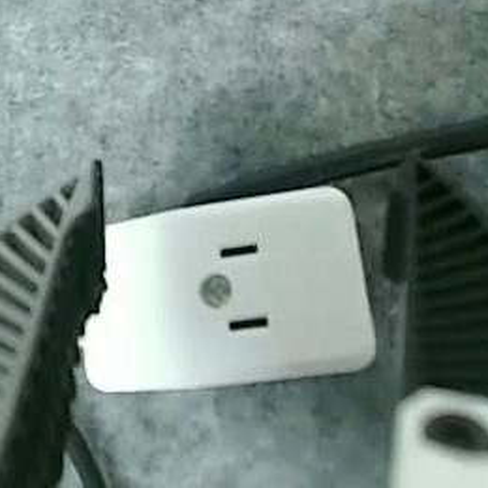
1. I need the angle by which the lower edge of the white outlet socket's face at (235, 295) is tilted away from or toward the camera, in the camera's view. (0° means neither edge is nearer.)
1 deg toward the camera
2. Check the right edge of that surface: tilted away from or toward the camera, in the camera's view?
Toward the camera
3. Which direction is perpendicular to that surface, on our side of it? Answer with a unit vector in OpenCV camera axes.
(-0.17, -0.07, -0.98)
